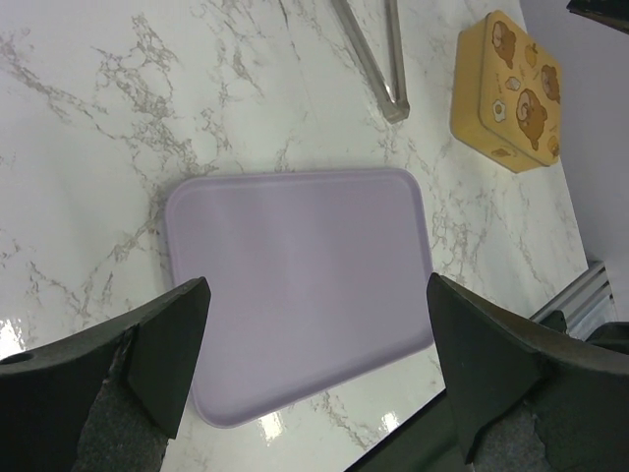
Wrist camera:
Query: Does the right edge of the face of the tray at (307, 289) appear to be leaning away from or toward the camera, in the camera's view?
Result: Away
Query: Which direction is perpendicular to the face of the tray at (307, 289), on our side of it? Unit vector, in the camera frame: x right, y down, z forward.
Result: x=0.52, y=-0.10, z=-0.85
